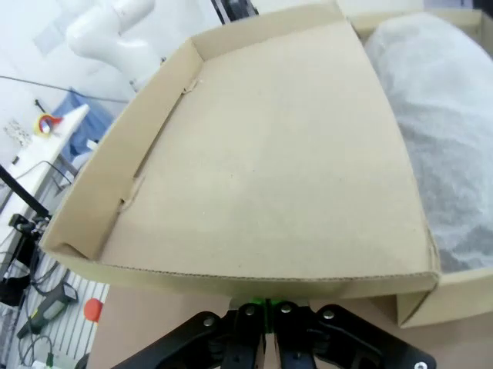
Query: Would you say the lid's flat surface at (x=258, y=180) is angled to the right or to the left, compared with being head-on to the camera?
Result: to the left
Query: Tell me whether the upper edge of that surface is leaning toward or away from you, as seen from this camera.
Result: away from me
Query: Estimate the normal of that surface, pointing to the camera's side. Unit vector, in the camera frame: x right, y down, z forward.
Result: (-0.35, -0.65, -0.68)
